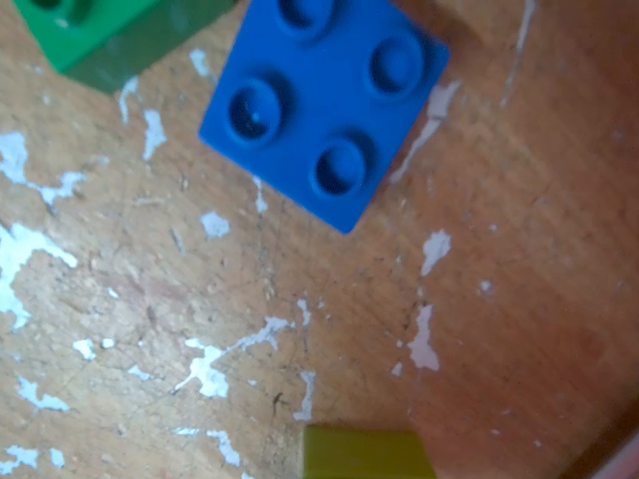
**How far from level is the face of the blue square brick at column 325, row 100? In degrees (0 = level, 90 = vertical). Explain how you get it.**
Normal (right, down, forward): (0.07, 0.00, -1.00)
Up: (0.02, 0.12, -0.99)
Result: 8°

